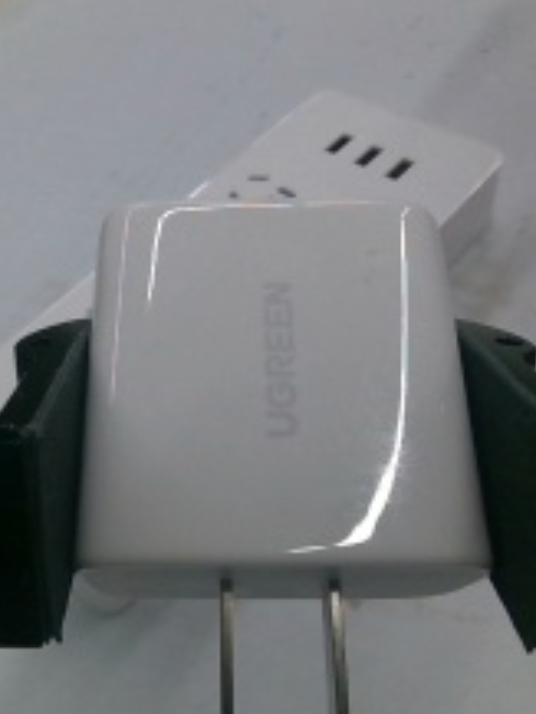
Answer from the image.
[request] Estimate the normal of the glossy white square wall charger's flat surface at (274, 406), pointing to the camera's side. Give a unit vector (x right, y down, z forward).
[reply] x=0.01, y=-0.41, z=-0.91
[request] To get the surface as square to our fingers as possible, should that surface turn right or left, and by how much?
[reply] Turn it 6° right.
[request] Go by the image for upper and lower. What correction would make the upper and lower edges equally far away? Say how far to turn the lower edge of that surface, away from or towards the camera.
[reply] Turn it 20° away from the camera.
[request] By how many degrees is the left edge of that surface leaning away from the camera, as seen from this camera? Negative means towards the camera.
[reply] -1
